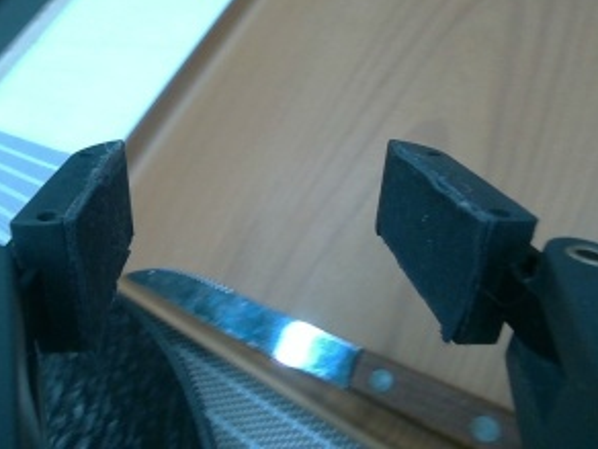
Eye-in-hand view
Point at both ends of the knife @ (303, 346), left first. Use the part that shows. (132, 267) and (519, 445)
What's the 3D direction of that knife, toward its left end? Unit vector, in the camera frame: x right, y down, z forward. x=-0.86, y=-0.24, z=0.45
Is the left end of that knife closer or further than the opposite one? further
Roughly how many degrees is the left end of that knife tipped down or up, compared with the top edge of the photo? up by 25°
